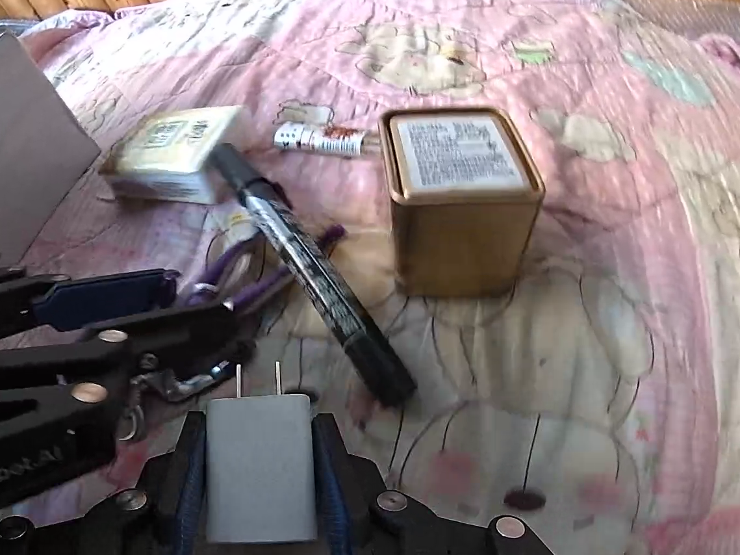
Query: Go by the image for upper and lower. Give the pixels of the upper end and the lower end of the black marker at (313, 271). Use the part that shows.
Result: (218, 145) and (402, 403)
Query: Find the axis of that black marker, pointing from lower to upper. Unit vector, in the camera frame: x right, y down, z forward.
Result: [-0.57, -0.73, 0.39]
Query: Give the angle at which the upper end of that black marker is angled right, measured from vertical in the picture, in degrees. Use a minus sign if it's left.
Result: -36
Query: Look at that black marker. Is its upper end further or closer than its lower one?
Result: Further.
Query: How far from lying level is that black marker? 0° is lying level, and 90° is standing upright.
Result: 6 degrees.
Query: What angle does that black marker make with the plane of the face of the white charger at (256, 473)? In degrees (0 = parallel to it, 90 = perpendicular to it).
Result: 1 degree.
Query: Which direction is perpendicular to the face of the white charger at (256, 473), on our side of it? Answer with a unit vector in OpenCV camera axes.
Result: [0.08, -0.51, -0.86]
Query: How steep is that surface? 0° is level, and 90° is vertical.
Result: 9 degrees.
